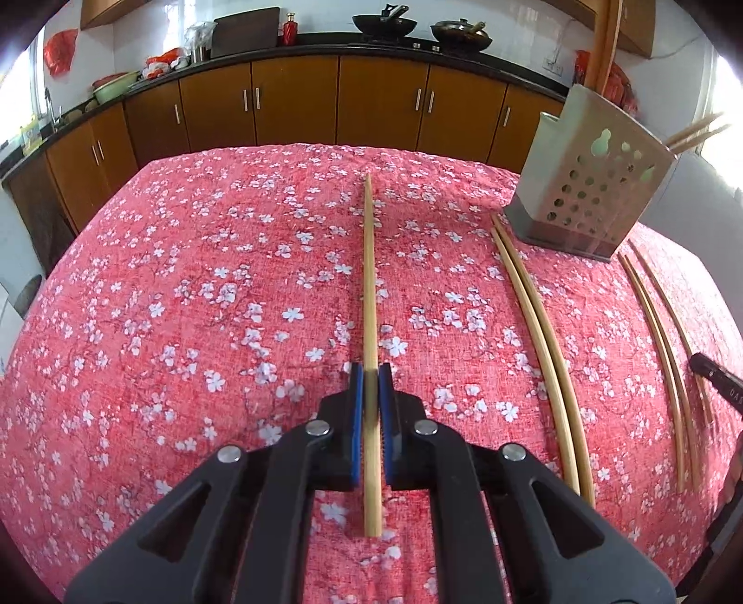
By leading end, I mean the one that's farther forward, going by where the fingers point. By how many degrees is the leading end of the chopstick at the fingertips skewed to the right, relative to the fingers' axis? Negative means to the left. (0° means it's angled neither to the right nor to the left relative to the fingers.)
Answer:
-1
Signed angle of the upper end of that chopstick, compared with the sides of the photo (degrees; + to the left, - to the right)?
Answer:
1
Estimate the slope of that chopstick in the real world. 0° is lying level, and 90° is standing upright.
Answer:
1°
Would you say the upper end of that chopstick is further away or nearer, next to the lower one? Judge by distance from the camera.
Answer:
Further away
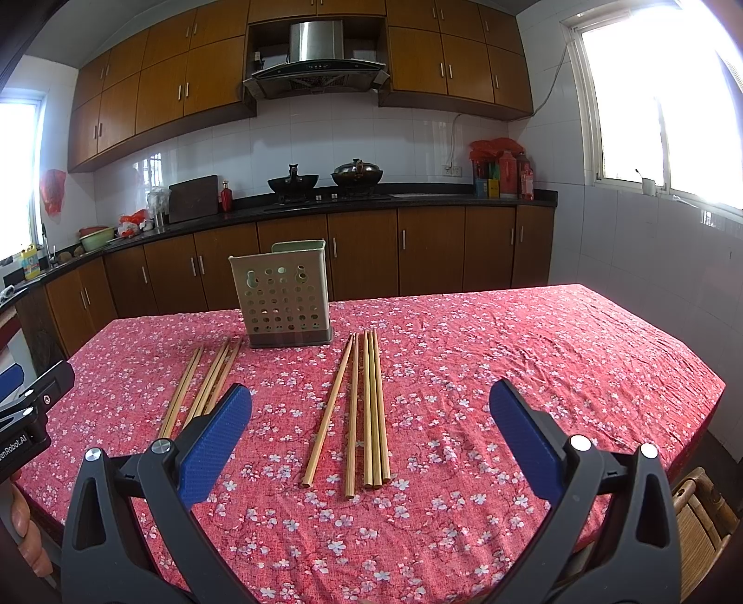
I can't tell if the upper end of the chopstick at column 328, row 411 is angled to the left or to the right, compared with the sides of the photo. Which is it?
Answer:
Right
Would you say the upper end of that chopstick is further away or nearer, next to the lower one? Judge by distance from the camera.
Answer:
Further away
